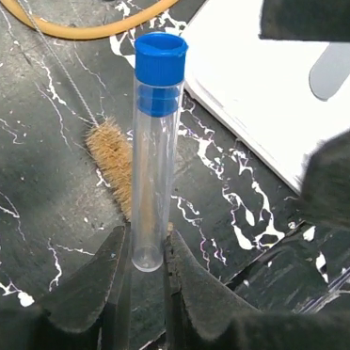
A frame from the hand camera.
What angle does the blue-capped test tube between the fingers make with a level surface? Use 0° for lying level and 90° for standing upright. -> 32 degrees
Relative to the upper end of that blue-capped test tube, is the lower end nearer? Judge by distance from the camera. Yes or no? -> no
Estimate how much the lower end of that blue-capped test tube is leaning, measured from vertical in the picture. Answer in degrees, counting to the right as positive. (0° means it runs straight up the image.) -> -3
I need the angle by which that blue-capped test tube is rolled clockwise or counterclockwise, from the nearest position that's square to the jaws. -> 2 degrees CW
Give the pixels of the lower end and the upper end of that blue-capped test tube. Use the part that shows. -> (149, 271) and (160, 33)
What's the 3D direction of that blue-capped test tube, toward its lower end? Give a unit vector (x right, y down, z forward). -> (-0.07, 0.76, 0.65)
